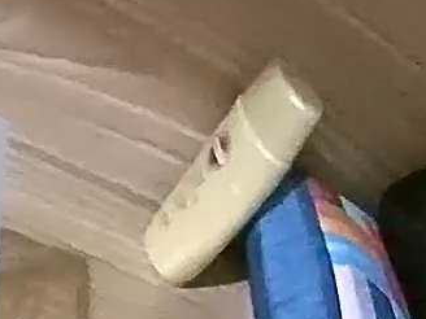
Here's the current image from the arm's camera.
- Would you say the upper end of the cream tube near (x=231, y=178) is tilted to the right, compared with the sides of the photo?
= yes
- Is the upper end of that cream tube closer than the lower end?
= yes
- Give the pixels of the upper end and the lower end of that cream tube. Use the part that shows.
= (x=299, y=80) and (x=157, y=272)
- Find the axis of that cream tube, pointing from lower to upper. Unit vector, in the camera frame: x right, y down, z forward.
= [0.56, -0.71, -0.43]
